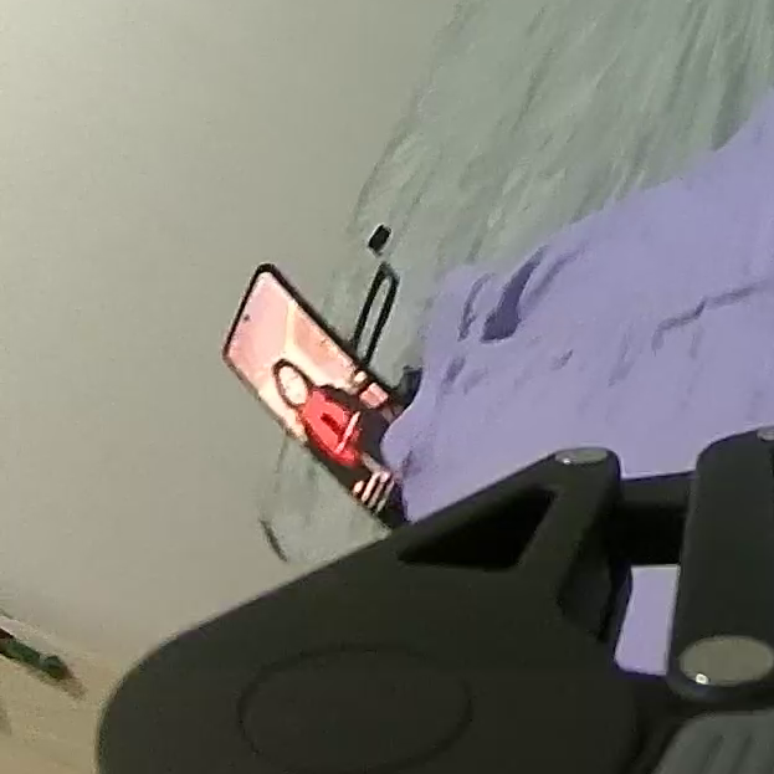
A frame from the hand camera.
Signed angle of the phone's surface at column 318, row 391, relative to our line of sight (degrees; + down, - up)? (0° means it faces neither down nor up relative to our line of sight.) 14
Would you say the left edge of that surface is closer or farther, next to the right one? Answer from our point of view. farther
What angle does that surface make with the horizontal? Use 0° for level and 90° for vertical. 53°
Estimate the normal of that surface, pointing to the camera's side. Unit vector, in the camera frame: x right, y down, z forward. (-0.55, 0.19, -0.81)
